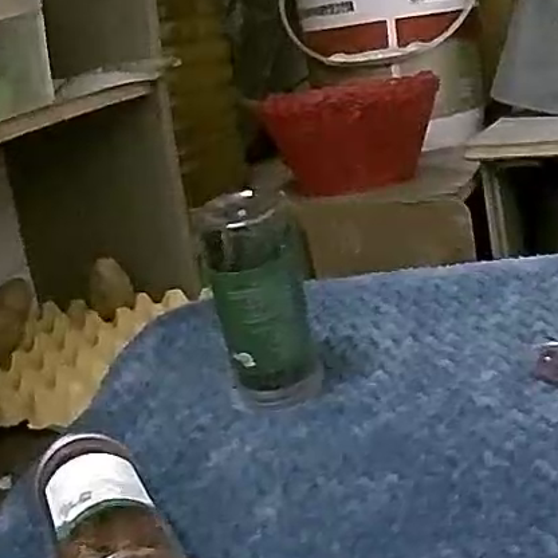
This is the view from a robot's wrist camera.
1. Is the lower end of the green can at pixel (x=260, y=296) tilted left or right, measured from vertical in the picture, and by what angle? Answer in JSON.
{"direction": "right", "degrees": 12}
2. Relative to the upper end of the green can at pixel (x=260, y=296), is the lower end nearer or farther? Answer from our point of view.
farther
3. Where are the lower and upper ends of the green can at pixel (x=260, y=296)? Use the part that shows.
(x=283, y=401) and (x=240, y=192)
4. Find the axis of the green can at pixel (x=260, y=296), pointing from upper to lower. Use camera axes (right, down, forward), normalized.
(0.18, 0.90, 0.39)
